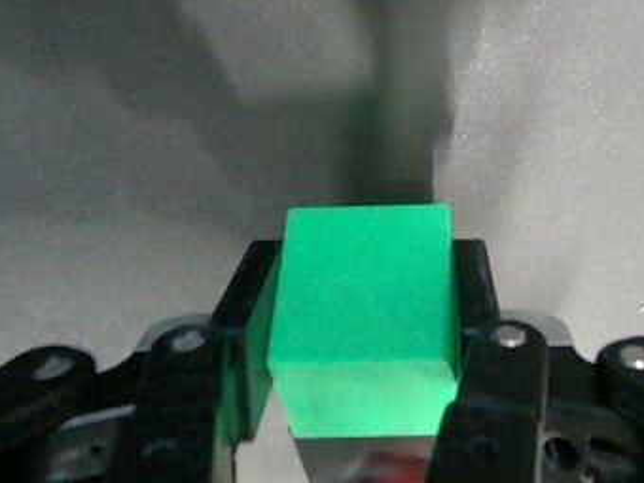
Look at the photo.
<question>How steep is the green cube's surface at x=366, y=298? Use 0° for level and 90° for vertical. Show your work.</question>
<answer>Normal (right, down, forward): [-0.11, -0.52, -0.84]
Up: [-0.01, 0.81, -0.59]
Result: 86°</answer>
